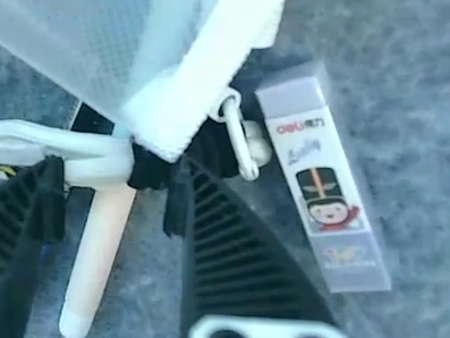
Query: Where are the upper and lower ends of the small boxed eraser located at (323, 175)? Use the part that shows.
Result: (285, 70) and (365, 293)
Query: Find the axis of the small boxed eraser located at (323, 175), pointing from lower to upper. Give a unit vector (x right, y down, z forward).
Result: [-0.32, -0.88, -0.36]
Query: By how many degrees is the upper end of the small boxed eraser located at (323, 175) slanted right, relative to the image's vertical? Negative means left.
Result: -20
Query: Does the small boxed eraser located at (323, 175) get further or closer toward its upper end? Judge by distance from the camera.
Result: closer
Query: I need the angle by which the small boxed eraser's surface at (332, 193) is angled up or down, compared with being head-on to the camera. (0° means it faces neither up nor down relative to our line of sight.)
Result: 29° down
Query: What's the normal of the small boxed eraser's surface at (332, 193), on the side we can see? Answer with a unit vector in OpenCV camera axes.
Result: [-0.27, 0.45, -0.85]
